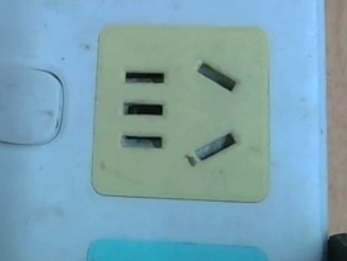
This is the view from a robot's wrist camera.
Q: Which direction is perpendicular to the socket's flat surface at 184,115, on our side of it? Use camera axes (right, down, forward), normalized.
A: (0.01, -0.08, -1.00)
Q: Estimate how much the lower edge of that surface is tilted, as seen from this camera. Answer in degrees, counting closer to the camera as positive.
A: 6
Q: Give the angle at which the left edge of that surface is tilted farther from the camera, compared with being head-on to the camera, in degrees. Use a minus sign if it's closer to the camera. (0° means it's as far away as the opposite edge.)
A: -2
